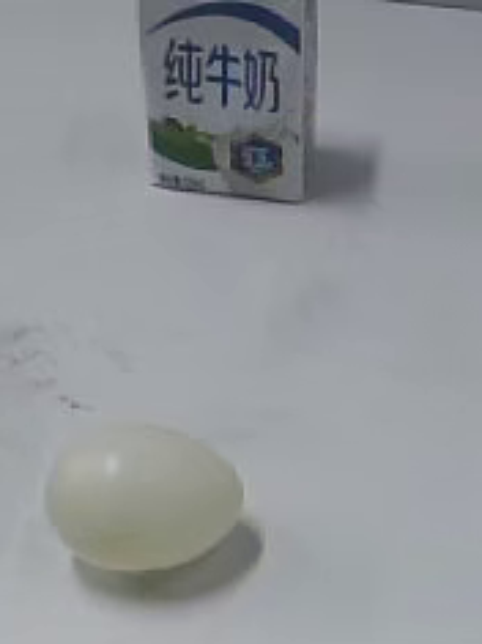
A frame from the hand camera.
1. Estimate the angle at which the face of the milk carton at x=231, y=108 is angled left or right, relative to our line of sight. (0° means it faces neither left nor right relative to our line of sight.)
Left by 14 degrees
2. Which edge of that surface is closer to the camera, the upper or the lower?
The upper edge
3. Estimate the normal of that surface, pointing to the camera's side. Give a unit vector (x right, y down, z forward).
[-0.21, 0.58, -0.79]
